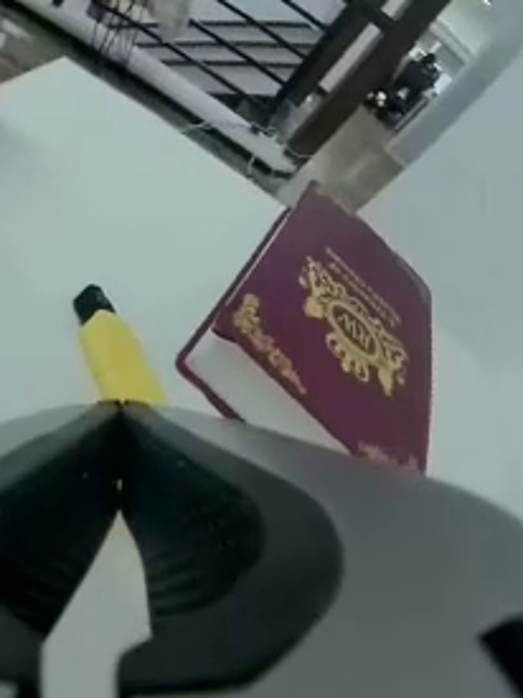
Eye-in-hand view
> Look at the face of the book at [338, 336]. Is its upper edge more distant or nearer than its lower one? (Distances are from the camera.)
More distant.
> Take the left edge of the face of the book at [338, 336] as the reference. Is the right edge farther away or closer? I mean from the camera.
Farther away.
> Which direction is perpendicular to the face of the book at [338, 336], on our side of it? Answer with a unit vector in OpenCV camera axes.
x=0.64, y=-0.39, z=-0.66
